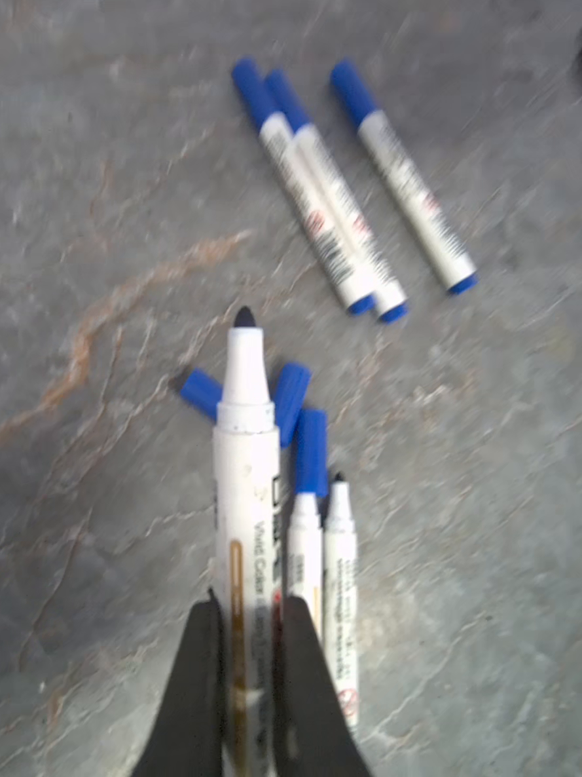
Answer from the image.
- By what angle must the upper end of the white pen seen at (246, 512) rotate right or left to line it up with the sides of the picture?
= turn it 1° right
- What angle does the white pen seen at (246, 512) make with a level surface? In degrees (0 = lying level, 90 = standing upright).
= 11°
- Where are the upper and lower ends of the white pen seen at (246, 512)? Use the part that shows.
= (243, 307) and (250, 776)
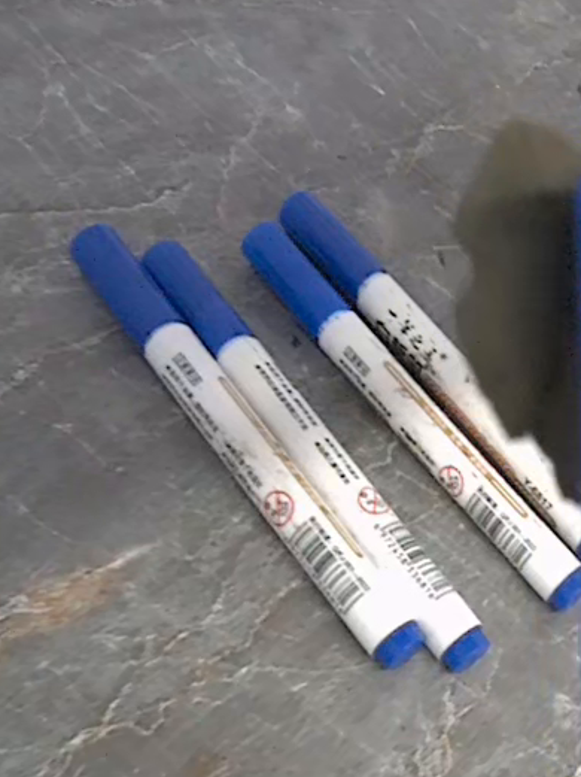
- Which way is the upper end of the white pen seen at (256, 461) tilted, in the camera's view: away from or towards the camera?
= away from the camera
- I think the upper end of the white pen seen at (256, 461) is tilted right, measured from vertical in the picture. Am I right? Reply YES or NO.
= NO
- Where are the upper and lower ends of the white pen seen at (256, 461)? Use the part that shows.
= (82, 230) and (405, 661)
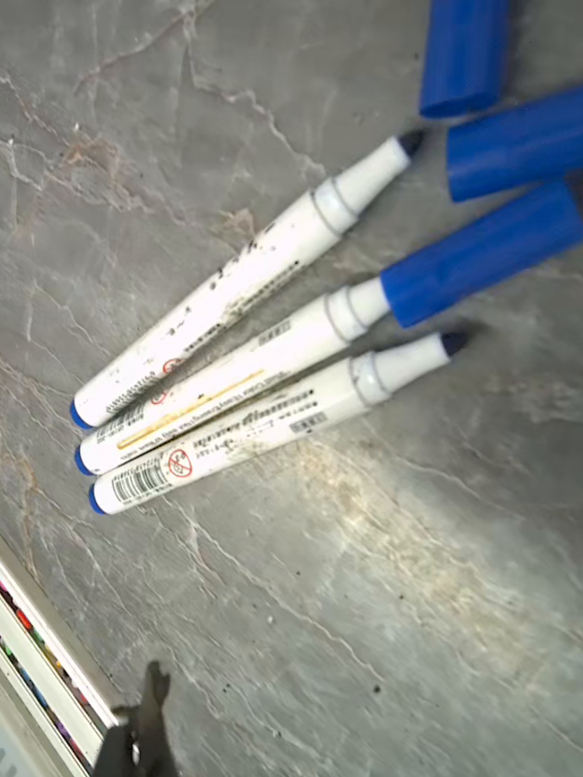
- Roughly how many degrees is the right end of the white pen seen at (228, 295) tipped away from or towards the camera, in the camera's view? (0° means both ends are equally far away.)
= 27° towards the camera
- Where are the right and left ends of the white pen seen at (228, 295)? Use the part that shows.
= (423, 133) and (75, 422)
